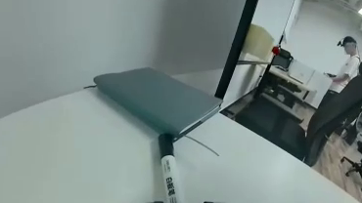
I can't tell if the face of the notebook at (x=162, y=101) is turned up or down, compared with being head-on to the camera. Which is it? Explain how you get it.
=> Normal (right, down, forward): x=0.20, y=-0.86, z=-0.46
Result: up
